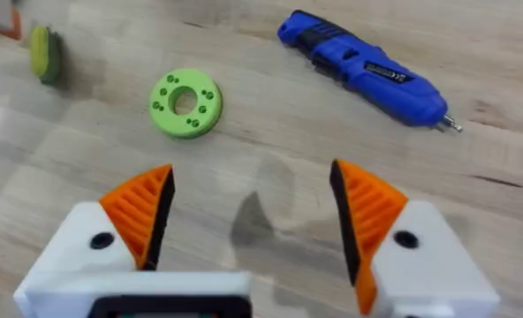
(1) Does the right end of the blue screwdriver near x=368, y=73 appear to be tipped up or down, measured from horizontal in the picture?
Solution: Down.
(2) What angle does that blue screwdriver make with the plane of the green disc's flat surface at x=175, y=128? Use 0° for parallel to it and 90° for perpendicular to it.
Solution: 0°.
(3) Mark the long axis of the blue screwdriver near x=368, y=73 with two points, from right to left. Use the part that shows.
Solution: x=459, y=133 and x=285, y=17
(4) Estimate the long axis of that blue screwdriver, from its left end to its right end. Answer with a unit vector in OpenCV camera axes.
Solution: (0.76, 0.62, -0.19)
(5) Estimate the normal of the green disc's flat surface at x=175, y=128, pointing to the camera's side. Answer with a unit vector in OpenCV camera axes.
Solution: (-0.10, -0.18, -0.98)
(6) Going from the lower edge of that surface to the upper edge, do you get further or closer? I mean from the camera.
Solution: Further.
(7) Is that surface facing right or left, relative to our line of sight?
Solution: Left.
